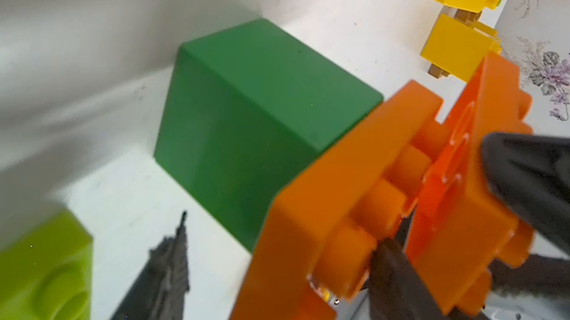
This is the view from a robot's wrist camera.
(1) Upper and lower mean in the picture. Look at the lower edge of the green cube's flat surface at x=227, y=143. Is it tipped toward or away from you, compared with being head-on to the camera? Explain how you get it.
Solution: Normal (right, down, forward): (-0.53, 0.39, -0.75)
Result: away
